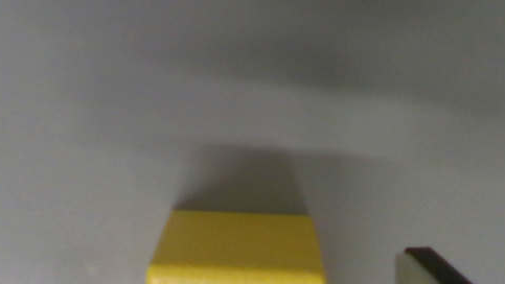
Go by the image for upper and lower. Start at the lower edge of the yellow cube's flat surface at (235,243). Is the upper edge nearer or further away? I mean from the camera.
further away
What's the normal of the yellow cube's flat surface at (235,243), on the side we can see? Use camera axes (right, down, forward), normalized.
(0.03, -0.97, -0.24)
